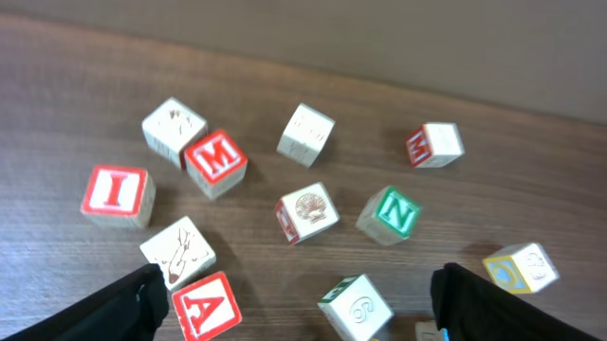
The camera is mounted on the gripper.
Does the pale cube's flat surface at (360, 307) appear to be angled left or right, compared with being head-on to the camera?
Right.
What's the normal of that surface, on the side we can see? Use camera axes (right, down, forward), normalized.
x=0.24, y=-0.35, z=-0.91
